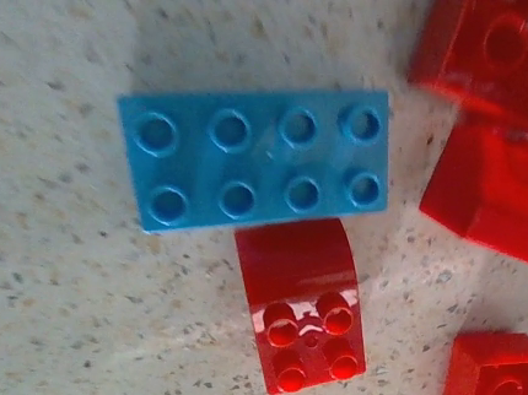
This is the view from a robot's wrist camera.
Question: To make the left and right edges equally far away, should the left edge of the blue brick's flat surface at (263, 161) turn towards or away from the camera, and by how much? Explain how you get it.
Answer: Normal (right, down, forward): x=0.10, y=0.17, z=-0.98
Result: Turn it away from the camera by 6 deg

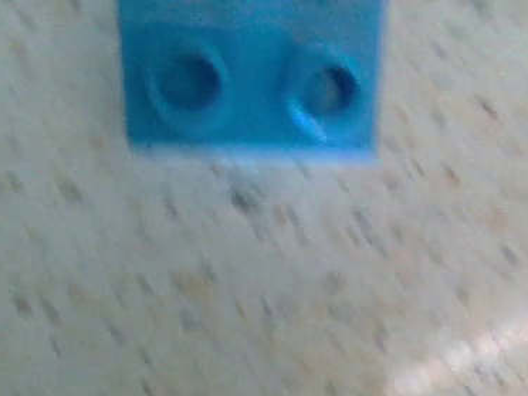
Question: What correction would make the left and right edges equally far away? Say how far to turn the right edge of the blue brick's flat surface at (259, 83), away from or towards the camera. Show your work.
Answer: Normal (right, down, forward): x=0.07, y=0.23, z=-0.97
Result: Turn it towards the camera by 4 deg

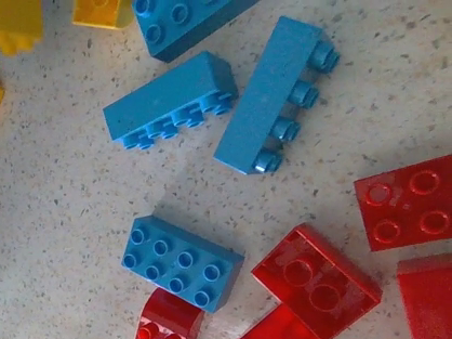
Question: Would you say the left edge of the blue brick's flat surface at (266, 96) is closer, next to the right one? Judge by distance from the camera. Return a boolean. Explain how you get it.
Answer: Normal (right, down, forward): x=-0.34, y=0.00, z=-0.94
Result: False

